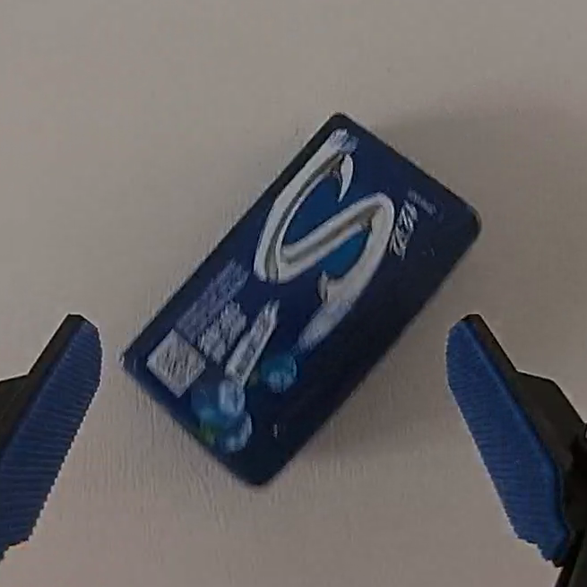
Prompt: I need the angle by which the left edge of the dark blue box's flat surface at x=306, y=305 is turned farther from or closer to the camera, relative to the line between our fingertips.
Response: 3° farther from the camera

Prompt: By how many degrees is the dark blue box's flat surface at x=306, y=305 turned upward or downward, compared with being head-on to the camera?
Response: 2° upward

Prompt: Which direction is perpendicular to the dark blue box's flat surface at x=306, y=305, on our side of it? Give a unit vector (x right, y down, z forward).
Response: (-0.01, -0.05, -1.00)

